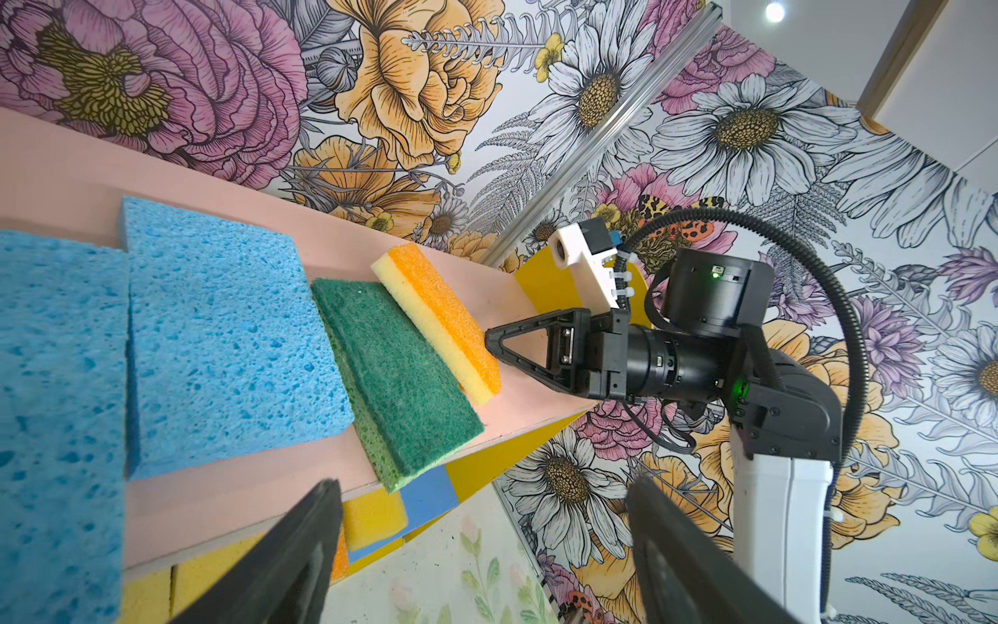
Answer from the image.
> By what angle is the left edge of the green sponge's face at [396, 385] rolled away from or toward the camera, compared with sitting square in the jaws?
41° toward.
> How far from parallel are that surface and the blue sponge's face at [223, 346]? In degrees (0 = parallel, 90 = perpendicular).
0°.
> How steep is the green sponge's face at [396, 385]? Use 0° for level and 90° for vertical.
2°.
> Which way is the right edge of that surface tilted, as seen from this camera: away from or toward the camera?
Away.
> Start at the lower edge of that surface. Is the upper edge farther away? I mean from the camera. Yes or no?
Yes.
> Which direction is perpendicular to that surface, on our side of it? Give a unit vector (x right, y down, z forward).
(0.67, -0.63, -0.40)
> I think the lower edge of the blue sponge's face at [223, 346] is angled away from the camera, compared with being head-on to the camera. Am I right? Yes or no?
No.
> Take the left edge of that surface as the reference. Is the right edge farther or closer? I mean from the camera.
Farther.
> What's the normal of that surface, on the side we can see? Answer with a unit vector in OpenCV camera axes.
(0.68, -0.62, -0.40)
